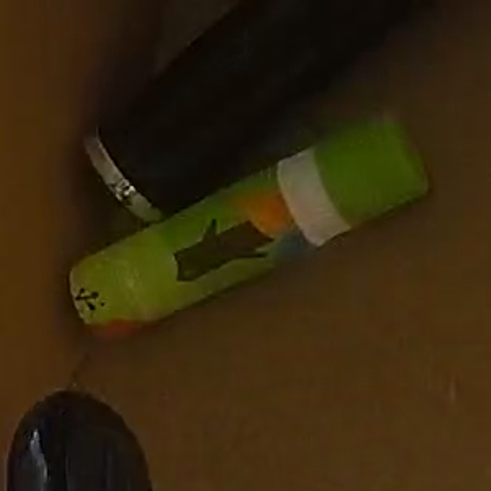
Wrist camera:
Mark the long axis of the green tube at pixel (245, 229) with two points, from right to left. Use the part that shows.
(413, 146) and (77, 312)
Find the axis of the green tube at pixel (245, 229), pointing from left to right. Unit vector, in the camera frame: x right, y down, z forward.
[0.86, -0.42, -0.28]
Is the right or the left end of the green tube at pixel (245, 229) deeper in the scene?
left
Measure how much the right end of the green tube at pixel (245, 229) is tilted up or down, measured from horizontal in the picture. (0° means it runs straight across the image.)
26° up
